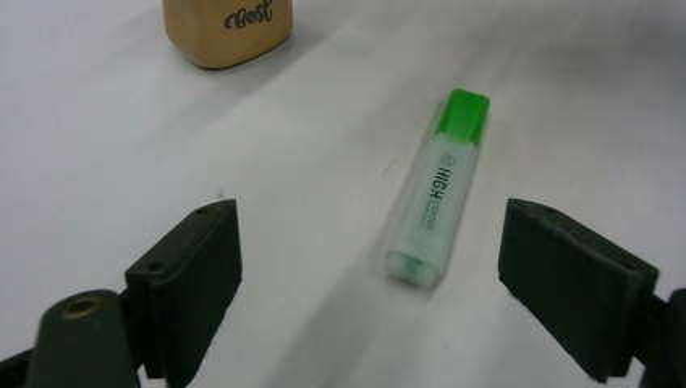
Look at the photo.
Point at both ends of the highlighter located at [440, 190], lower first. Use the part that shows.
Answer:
[409, 283] and [472, 93]
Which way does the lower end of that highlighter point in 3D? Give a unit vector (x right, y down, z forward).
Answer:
[-0.39, 0.77, -0.50]
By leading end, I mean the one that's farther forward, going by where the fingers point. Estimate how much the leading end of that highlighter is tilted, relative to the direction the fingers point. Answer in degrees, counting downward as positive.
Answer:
-39
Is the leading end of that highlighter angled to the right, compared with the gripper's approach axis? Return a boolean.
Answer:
true
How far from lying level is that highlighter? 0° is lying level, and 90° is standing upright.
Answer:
1 deg
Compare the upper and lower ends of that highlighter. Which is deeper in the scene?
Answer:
upper
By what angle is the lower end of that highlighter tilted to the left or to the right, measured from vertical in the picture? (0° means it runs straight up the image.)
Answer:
left by 18 deg
